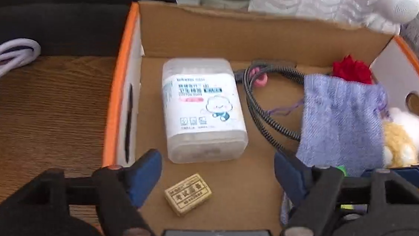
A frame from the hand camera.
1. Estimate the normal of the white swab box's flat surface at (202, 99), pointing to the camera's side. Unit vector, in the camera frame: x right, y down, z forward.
x=0.14, y=-0.51, z=-0.85
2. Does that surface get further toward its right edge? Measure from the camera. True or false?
True
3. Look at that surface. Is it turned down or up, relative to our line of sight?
Up
